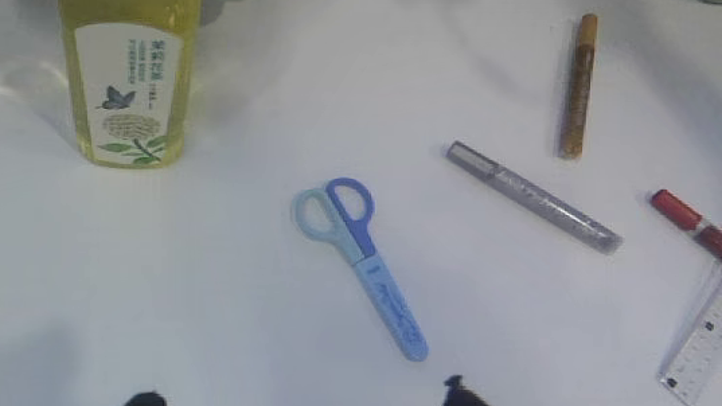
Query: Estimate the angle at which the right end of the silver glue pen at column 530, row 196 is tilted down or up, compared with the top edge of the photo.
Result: 31 degrees down
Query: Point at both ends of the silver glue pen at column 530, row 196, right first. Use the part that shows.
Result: column 617, row 248 and column 449, row 148
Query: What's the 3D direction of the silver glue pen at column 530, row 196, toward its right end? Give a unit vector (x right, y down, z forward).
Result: (0.85, 0.52, 0.06)
